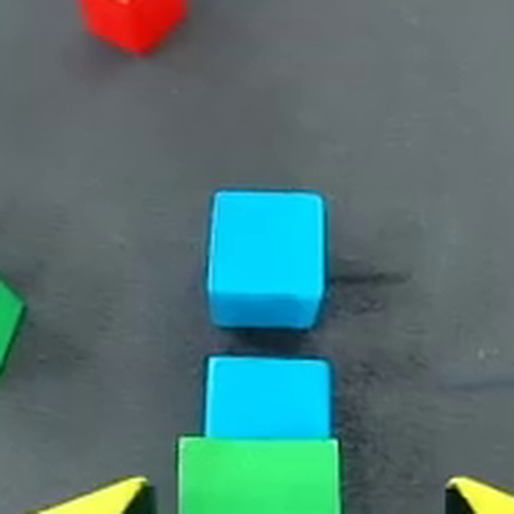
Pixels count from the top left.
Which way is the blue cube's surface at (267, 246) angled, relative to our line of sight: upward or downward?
Up.
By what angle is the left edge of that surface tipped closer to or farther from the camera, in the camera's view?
0 degrees.
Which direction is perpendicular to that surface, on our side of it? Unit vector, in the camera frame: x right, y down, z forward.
[-0.02, -0.38, -0.92]
